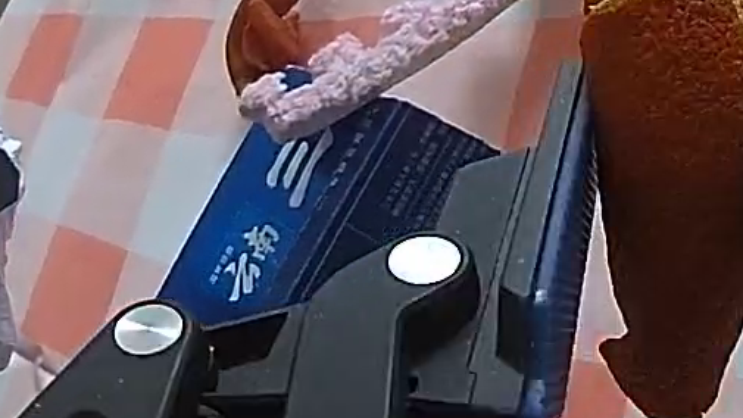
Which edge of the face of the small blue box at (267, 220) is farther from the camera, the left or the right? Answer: left
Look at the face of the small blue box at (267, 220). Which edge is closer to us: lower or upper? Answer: lower
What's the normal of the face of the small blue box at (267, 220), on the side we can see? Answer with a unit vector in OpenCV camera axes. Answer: [-0.52, -0.33, -0.79]
